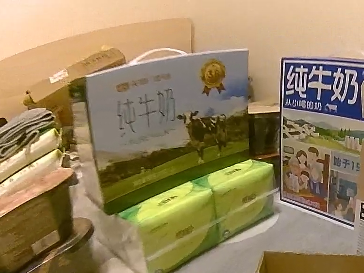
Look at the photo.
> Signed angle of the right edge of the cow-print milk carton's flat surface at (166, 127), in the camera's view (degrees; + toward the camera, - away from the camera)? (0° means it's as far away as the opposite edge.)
-27
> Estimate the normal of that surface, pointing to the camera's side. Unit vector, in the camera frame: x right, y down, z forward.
x=0.49, y=0.12, z=-0.86
